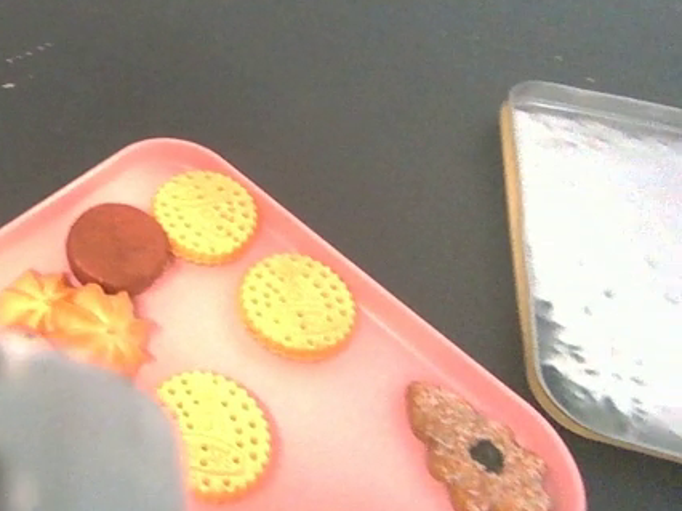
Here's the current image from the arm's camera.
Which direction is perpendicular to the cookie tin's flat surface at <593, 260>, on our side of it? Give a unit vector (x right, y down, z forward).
(0.32, -0.52, -0.79)

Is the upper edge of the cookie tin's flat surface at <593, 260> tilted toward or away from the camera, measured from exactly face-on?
away

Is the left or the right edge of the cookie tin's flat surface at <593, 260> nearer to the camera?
left

